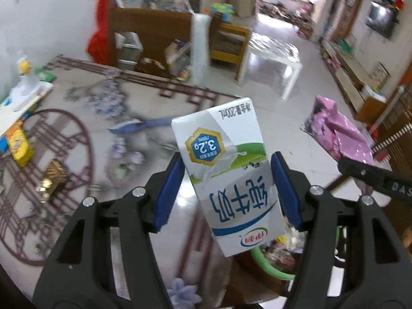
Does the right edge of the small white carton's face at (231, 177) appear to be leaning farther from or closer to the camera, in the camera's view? Farther
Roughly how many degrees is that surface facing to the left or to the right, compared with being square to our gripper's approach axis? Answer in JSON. {"direction": "right", "degrees": 11}
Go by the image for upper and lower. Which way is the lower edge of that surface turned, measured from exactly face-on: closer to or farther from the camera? Farther
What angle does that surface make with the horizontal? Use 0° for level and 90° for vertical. 44 degrees
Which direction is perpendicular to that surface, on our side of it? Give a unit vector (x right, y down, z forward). x=0.07, y=0.18, z=-0.98
